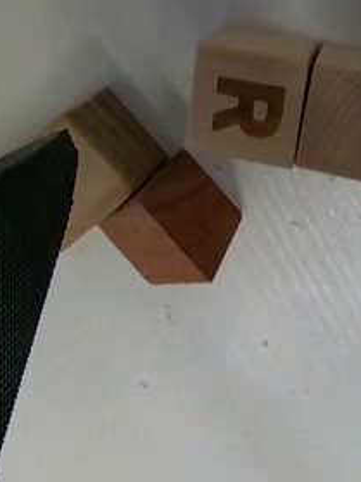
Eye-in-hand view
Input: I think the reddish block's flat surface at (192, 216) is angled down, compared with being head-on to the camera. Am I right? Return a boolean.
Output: False
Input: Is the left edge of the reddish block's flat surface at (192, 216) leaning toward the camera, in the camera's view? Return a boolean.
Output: True
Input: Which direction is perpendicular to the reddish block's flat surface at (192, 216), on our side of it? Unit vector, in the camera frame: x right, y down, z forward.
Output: x=0.69, y=-0.52, z=-0.51
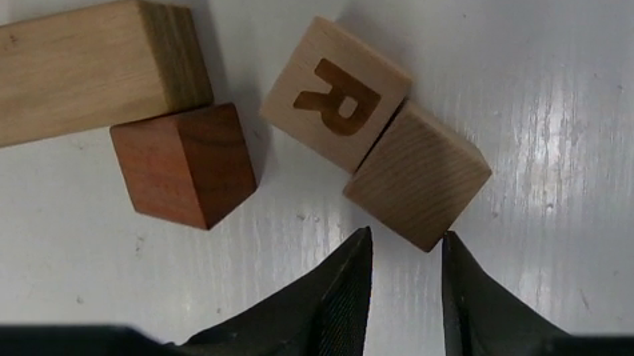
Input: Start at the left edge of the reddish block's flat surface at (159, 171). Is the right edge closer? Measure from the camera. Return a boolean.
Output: True
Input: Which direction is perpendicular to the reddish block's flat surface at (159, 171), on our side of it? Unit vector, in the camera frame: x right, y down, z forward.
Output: x=-0.79, y=0.30, z=-0.53
